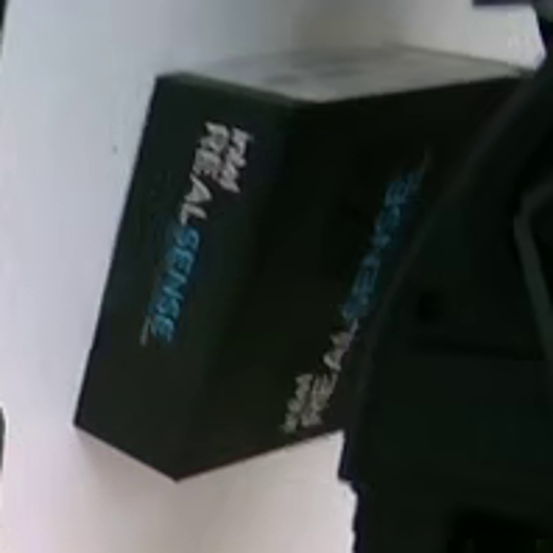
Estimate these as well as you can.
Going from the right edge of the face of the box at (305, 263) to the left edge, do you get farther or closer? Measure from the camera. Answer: closer
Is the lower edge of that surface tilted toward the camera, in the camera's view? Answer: no
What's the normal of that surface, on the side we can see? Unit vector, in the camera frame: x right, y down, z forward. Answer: [0.72, 0.36, -0.60]
